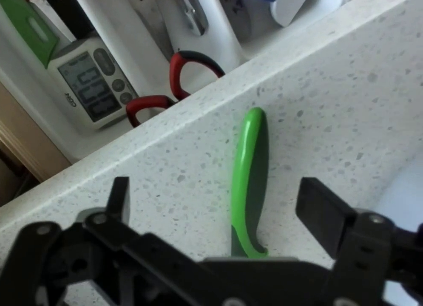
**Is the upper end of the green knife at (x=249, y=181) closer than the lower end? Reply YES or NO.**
YES

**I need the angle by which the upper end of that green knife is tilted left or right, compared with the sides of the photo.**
6 deg right.

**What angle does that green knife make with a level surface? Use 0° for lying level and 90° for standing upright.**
5 deg.

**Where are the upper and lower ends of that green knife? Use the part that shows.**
(x=257, y=107) and (x=242, y=257)

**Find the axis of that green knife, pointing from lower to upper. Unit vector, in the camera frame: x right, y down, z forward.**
[0.04, -0.93, -0.37]

